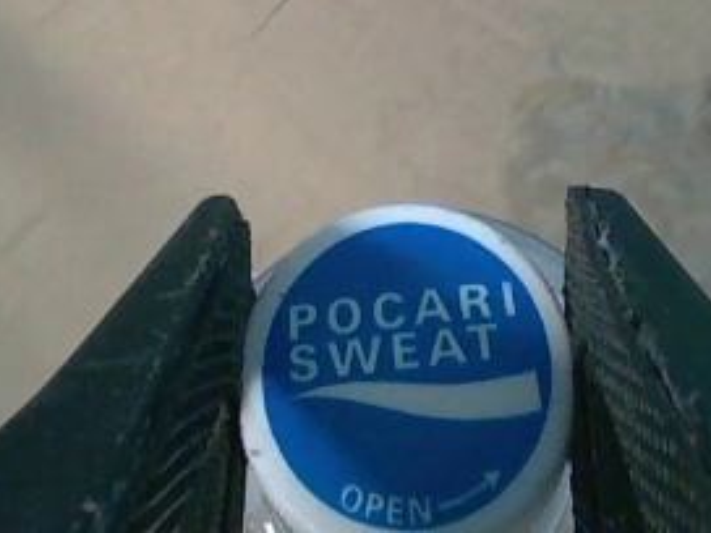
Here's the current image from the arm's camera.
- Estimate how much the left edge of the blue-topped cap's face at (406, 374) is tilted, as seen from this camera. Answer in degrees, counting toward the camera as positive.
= -1
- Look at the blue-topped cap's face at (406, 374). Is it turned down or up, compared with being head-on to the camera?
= Up
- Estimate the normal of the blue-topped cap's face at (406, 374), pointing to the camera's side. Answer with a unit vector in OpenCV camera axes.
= x=-0.06, y=-0.34, z=-0.94
